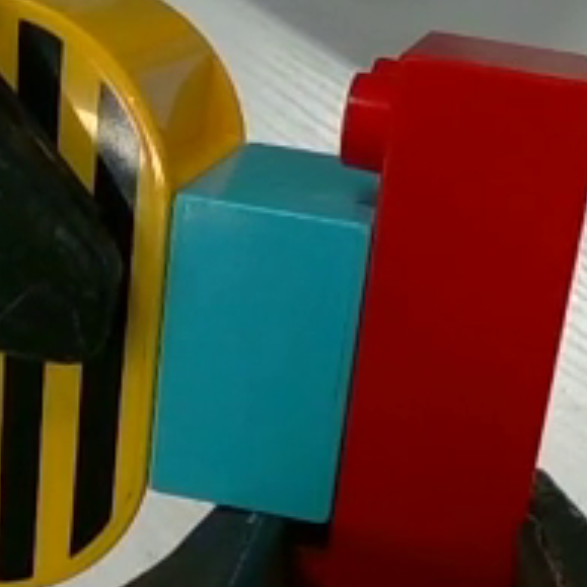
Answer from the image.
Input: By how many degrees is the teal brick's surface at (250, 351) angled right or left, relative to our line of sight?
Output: Left by 14 degrees.
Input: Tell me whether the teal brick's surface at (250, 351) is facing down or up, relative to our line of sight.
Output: Down.
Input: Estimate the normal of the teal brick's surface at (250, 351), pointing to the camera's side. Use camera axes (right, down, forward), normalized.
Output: x=-0.19, y=0.22, z=-0.96
